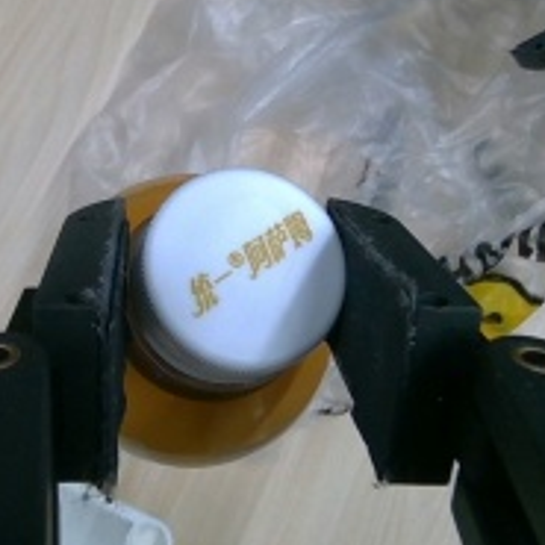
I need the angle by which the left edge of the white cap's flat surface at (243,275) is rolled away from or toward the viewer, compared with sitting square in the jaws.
Toward by 10°.
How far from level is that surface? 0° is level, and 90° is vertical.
11°.
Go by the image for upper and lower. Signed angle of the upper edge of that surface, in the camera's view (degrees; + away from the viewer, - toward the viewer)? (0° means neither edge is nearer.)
10
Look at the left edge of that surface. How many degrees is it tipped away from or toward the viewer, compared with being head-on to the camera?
Toward by 16°.
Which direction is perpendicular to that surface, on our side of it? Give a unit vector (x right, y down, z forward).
x=0.31, y=-0.17, z=-0.93
